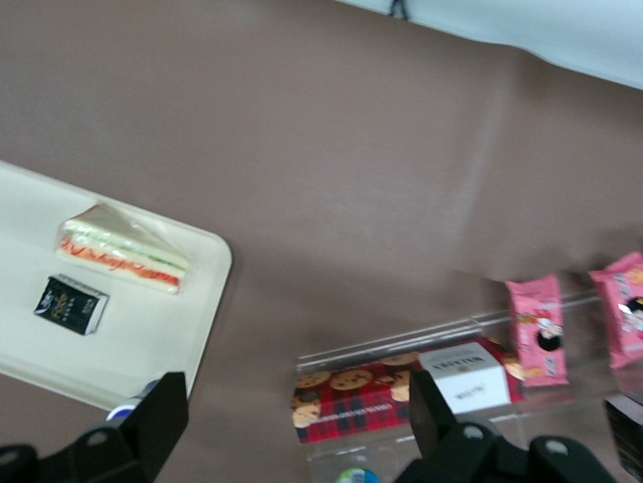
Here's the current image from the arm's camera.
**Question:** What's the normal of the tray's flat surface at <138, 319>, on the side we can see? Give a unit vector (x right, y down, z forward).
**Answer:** (-0.06, 0.02, -1.00)

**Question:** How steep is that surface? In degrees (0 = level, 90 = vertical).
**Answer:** 1 degree

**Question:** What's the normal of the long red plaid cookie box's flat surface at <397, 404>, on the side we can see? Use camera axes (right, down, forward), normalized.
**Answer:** (-0.05, 0.06, -1.00)

